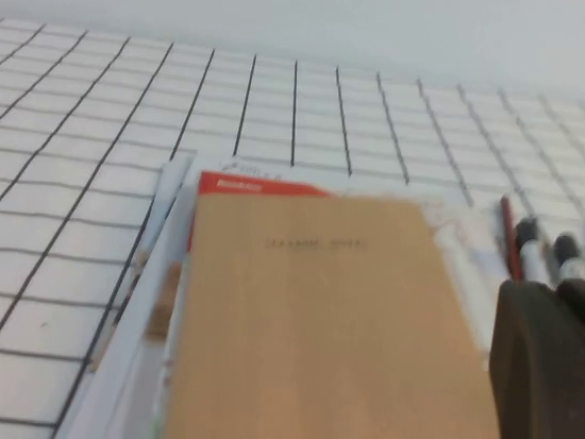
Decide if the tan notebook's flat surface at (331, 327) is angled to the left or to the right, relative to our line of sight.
to the right
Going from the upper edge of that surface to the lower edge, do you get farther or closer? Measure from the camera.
closer
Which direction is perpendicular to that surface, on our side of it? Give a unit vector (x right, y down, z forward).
(0.11, -0.83, -0.55)
